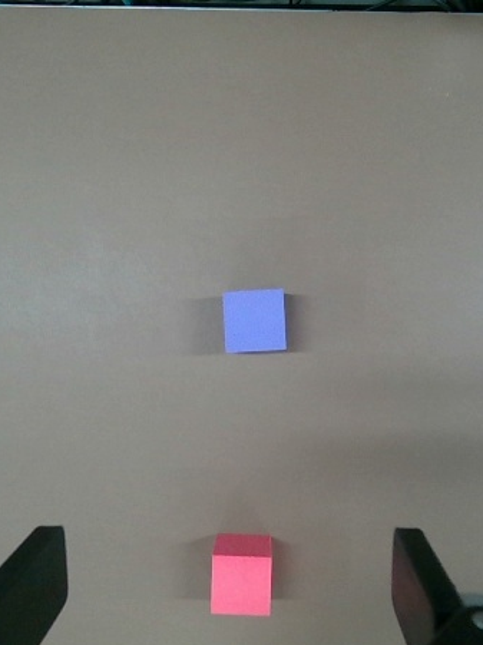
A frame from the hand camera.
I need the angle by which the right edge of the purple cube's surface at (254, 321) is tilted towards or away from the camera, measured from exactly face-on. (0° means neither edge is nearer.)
Away by 2°

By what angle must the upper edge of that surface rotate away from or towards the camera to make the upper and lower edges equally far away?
Turn it away from the camera by 1°

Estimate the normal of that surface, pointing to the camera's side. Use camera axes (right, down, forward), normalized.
(0.01, 0.02, -1.00)

